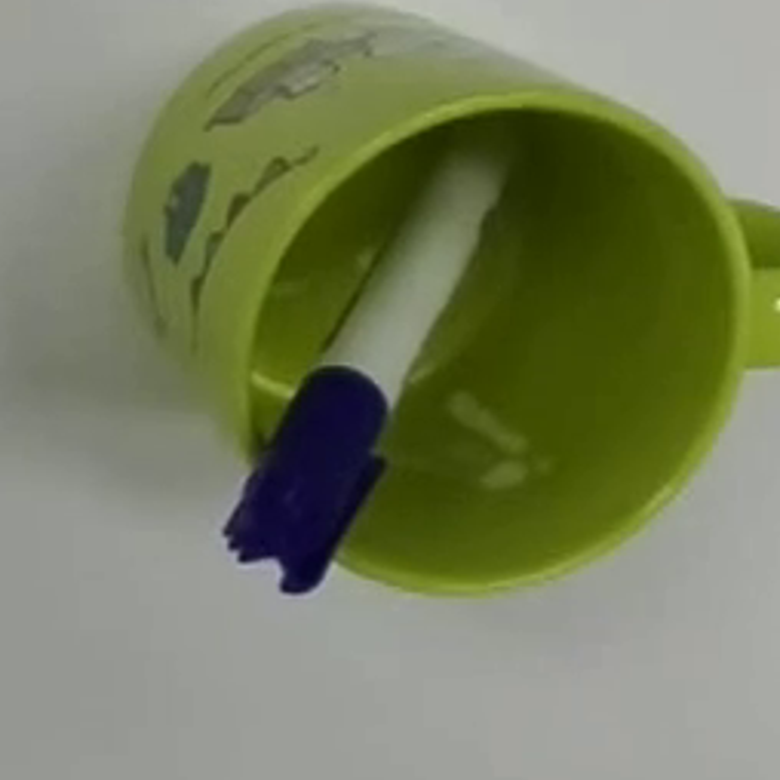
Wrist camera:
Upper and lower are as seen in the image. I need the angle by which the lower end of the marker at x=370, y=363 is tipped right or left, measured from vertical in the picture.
28 degrees left.
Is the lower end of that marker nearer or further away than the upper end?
Nearer.
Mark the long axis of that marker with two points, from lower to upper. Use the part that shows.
x=257, y=577 and x=488, y=140
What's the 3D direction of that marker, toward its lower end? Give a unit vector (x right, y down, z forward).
x=-0.30, y=0.62, z=-0.73
